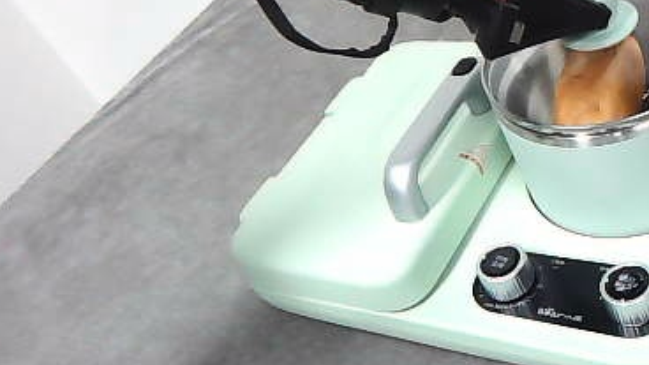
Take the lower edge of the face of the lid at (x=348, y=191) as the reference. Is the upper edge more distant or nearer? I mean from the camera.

more distant

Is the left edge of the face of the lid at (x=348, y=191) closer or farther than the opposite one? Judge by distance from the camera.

farther

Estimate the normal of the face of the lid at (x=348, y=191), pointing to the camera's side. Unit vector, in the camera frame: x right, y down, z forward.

(-0.45, -0.69, -0.57)

